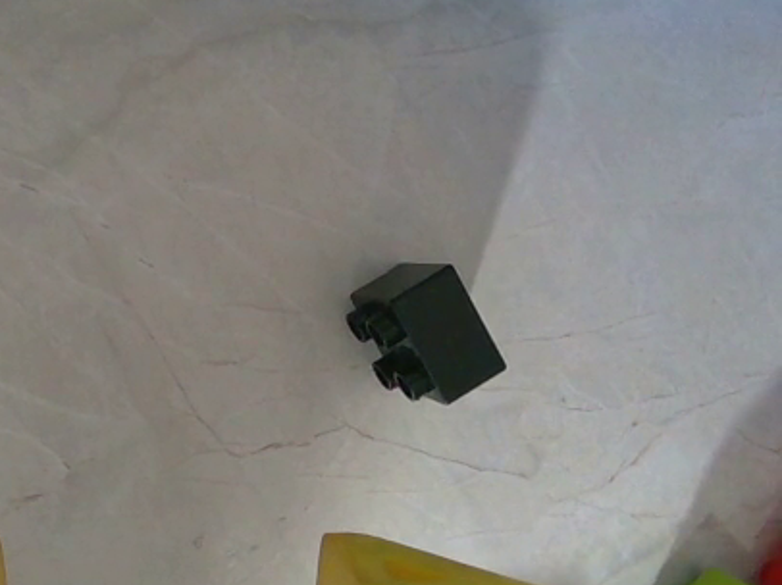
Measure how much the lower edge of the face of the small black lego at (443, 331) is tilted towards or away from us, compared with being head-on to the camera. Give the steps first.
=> Normal (right, down, forward): x=0.35, y=0.04, z=-0.94
Result: 5 degrees away from us
